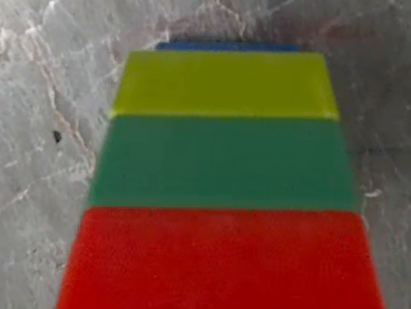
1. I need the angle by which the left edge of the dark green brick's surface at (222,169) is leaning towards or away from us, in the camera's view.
3 degrees towards us
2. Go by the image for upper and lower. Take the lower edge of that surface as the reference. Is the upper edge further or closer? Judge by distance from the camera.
further
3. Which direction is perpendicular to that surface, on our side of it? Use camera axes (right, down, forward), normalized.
[0.01, -0.85, -0.52]
